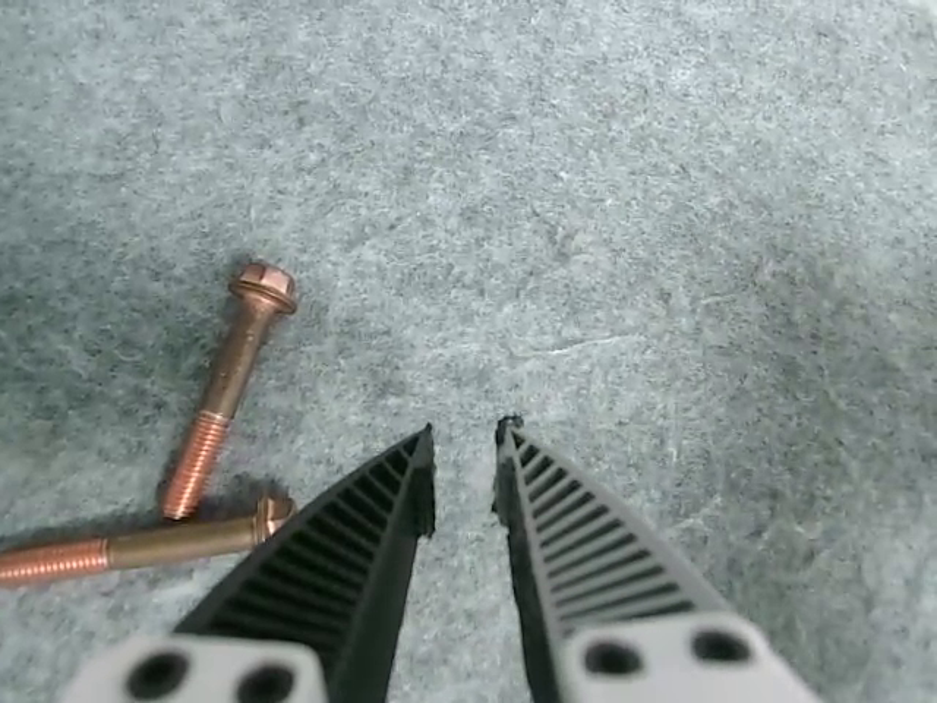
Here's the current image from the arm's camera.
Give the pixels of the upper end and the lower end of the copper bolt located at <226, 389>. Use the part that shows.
<275, 268> and <173, 519>
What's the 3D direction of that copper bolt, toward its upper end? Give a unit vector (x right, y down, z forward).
(0.29, -0.92, 0.26)
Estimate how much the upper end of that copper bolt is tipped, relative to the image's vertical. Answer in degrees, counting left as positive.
-22
